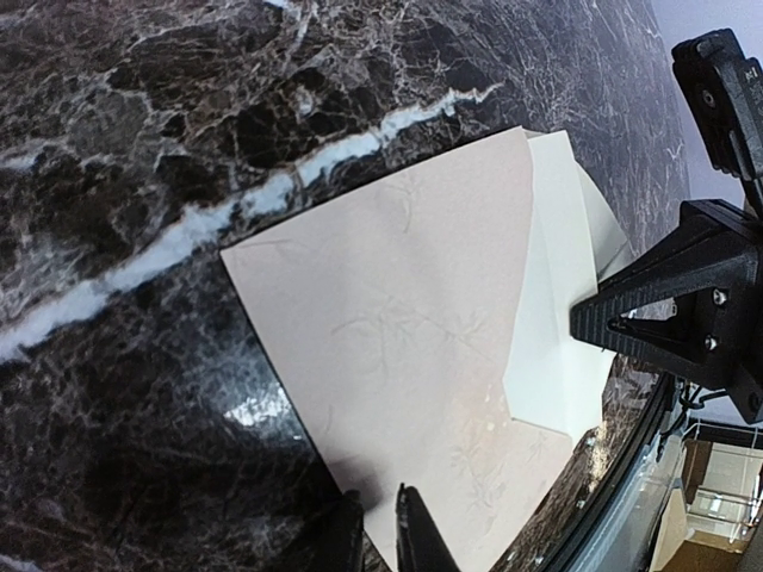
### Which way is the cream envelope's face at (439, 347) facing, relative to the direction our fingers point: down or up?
up

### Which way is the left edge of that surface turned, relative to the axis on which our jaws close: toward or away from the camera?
toward the camera

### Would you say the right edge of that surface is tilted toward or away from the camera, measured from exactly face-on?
away from the camera

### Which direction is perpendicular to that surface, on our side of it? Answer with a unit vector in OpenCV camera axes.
[0.62, 0.04, -0.78]

